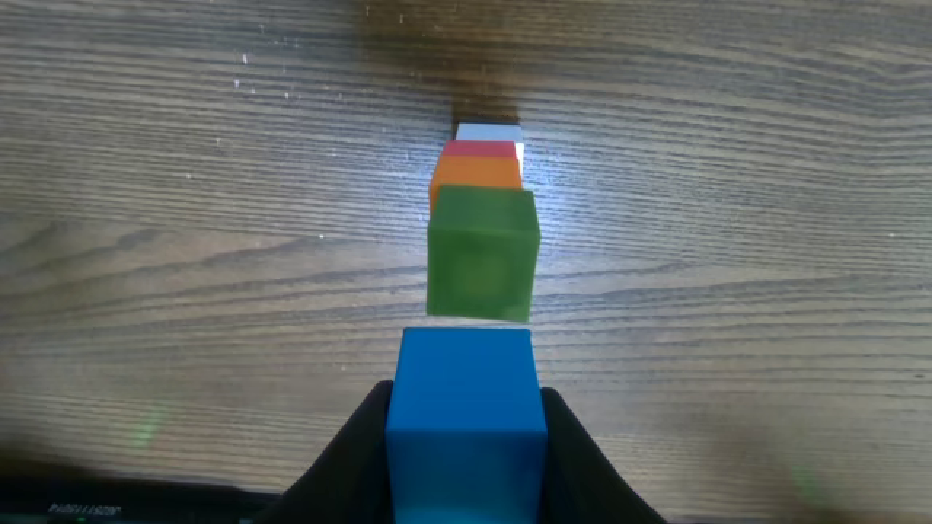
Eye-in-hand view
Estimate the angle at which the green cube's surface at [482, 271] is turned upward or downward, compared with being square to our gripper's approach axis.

3 degrees upward.

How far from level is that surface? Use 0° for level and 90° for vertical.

4 degrees.

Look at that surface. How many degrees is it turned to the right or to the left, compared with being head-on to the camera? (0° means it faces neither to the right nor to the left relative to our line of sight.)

3 degrees to the left.

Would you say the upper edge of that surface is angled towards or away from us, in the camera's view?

Towards us.

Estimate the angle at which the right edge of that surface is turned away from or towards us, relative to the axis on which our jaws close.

3 degrees towards us.

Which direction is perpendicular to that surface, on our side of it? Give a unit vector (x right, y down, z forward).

(-0.07, 0.42, -0.90)

